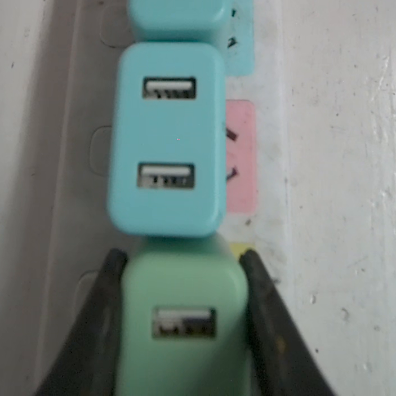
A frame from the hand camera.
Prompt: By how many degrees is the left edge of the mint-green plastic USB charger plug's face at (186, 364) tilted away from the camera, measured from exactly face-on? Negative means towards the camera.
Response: -2

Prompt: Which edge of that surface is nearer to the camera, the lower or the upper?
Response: upper

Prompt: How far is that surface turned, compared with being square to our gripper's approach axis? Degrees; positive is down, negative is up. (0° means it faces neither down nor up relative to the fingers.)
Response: -40

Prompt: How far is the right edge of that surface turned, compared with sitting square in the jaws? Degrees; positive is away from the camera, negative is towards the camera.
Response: 0

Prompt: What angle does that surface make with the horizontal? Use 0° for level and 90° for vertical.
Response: 5°

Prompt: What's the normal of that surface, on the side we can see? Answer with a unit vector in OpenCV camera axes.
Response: x=0.06, y=0.11, z=-0.99

